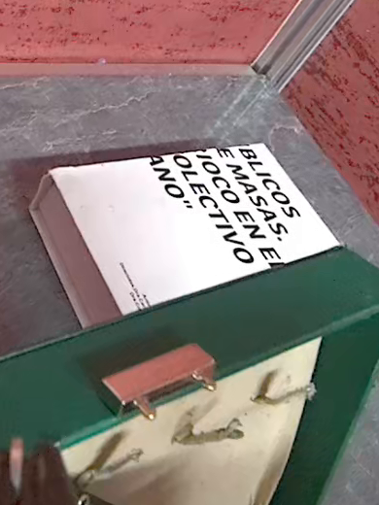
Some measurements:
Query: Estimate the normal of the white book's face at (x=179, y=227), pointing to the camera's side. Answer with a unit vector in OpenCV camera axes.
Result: x=0.50, y=-0.57, z=-0.65
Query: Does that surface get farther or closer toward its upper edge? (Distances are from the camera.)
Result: farther
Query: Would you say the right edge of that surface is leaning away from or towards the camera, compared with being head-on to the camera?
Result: away
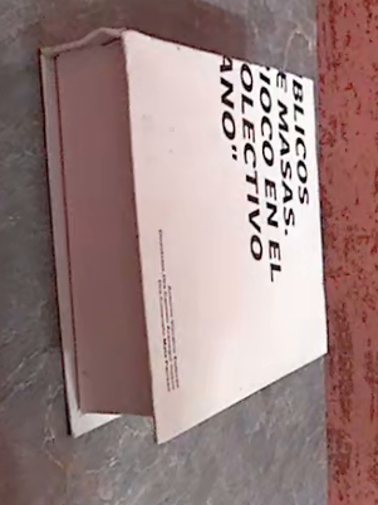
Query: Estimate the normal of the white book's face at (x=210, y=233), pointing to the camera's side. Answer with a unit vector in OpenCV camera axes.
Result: x=0.89, y=-0.06, z=-0.45
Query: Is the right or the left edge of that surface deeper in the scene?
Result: right
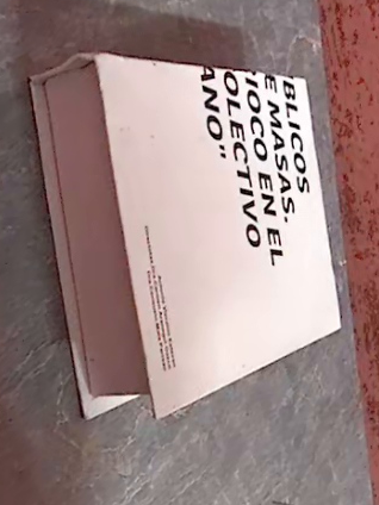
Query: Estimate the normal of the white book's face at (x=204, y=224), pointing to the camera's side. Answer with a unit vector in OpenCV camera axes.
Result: x=0.83, y=-0.13, z=-0.54
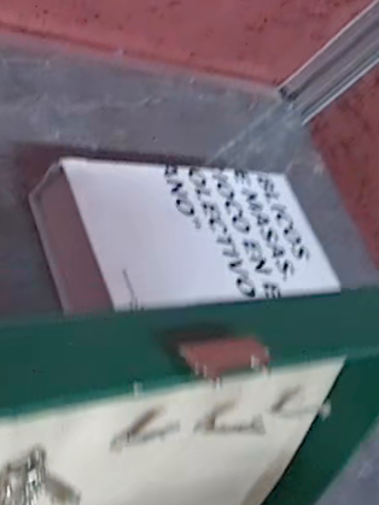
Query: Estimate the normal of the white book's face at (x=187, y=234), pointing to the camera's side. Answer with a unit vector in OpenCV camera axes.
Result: x=0.64, y=-0.50, z=-0.59
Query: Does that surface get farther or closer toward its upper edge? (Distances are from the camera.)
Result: farther
